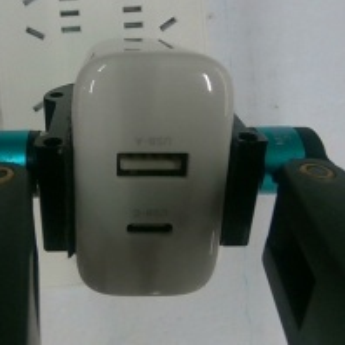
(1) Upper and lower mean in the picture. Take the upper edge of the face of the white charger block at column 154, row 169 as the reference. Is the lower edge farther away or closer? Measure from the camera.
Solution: Farther away.
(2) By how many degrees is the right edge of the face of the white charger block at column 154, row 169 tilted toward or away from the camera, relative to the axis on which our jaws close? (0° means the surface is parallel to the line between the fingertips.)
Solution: 1° toward.
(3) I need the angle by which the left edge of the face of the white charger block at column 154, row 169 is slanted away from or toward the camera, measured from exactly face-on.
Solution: 7° toward.
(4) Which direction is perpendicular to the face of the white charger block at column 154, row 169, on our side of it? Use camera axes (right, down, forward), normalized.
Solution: (0.16, 0.38, -0.91)
